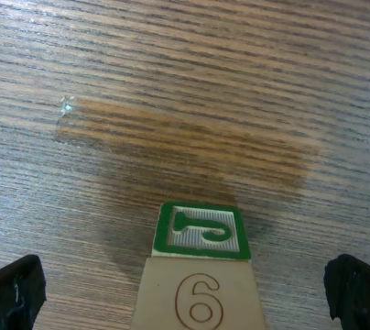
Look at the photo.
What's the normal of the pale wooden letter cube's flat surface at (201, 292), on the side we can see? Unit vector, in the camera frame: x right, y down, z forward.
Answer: [0.07, -0.92, -0.39]
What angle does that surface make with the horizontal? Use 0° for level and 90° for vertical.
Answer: 90 degrees
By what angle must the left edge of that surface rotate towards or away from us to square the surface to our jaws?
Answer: Turn it away from us by 4 degrees
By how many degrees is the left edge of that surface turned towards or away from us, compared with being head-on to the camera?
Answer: Towards us by 8 degrees
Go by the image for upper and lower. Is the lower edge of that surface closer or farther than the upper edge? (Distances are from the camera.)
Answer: Closer
